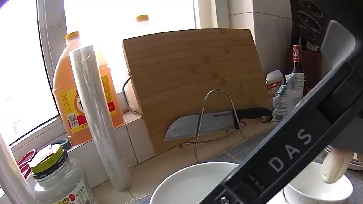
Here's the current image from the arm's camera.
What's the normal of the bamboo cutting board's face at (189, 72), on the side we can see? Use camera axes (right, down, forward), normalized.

(0.41, -0.16, -0.90)

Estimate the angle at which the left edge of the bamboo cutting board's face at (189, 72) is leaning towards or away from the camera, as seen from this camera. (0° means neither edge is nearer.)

28 degrees towards the camera

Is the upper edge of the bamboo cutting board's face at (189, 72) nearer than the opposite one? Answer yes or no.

no

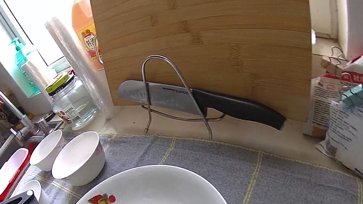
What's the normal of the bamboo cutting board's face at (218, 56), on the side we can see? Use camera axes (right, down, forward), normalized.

(-0.53, 0.28, -0.80)

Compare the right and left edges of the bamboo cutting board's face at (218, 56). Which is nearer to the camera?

the right edge

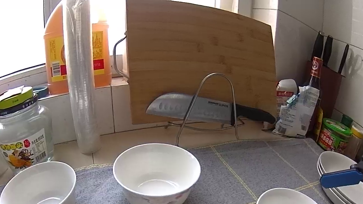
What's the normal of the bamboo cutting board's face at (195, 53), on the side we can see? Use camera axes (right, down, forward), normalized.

(0.39, -0.03, -0.92)

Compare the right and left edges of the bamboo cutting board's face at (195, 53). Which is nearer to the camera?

the left edge

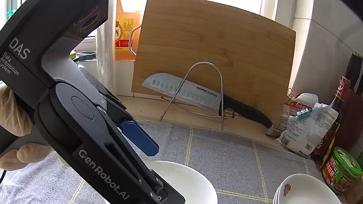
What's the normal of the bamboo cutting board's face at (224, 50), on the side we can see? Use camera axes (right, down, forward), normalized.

(-0.06, 0.09, -0.99)

